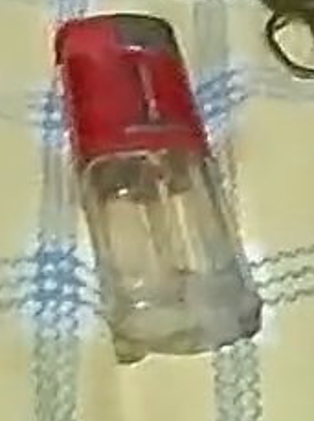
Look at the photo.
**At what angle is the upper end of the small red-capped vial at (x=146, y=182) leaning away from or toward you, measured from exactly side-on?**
42 deg away

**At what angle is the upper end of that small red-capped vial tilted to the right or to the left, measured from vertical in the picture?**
11 deg left

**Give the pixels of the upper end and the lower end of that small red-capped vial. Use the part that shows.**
(x=115, y=7) and (x=184, y=357)

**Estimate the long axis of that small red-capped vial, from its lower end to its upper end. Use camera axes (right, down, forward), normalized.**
[-0.17, -0.75, 0.63]

